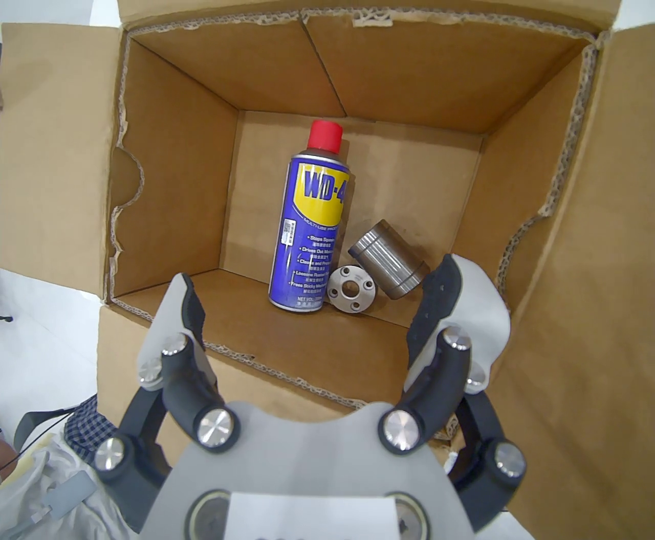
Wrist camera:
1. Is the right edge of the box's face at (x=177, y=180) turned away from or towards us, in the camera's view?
away
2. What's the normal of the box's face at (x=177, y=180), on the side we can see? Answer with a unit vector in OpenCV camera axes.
x=0.94, y=0.26, z=-0.22
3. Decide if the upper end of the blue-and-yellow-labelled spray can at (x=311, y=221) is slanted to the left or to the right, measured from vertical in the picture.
right
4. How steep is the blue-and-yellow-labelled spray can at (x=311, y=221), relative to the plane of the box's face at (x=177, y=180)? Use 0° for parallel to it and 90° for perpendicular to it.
2 degrees
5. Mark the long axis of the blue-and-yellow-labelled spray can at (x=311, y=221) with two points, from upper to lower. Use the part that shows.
(x=327, y=121) and (x=296, y=313)
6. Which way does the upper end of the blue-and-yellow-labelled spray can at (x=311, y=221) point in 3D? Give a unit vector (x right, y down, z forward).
x=0.17, y=-0.96, z=-0.24
